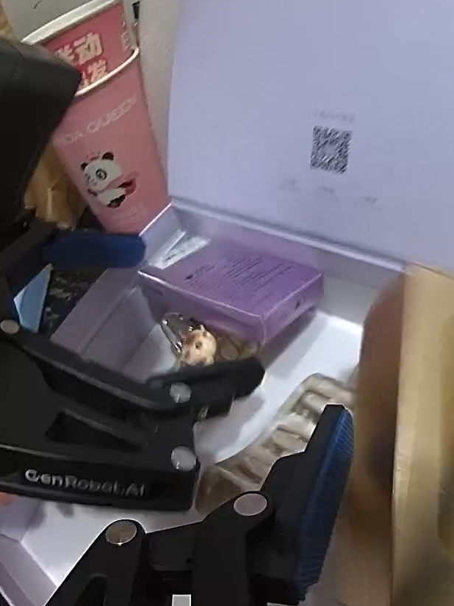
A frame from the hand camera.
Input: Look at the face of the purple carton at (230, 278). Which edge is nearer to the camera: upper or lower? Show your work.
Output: Normal (right, down, forward): x=-0.18, y=-0.82, z=-0.55
Result: The lower edge
